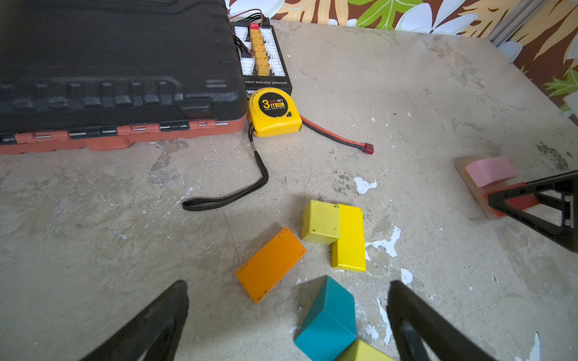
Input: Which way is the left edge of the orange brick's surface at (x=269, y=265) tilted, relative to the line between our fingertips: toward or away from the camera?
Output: toward
